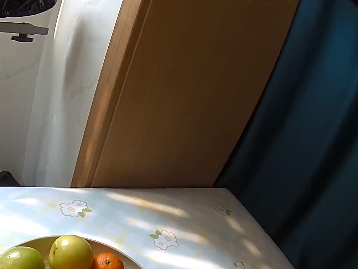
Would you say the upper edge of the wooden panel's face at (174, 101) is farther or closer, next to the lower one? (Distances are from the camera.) Closer
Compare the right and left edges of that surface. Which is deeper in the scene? Right
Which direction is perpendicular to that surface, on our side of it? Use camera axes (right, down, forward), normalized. [0.53, 0.47, -0.70]
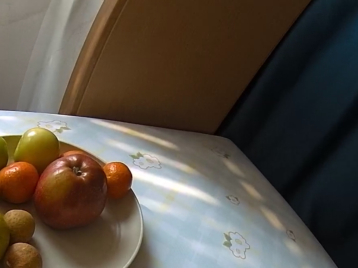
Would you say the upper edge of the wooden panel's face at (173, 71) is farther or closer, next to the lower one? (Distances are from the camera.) Closer
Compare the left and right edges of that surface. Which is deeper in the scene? Right
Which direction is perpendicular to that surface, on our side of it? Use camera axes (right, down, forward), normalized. [0.45, 0.56, -0.70]
